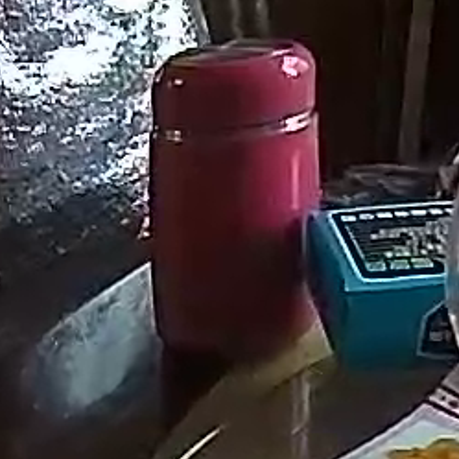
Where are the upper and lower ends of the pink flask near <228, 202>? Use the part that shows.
<230, 40> and <232, 365>
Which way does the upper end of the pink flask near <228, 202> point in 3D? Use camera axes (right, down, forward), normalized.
(-0.06, -0.97, -0.21)
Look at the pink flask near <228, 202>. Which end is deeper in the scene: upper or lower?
The lower end.
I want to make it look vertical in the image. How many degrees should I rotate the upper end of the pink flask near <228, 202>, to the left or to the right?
0 degrees.
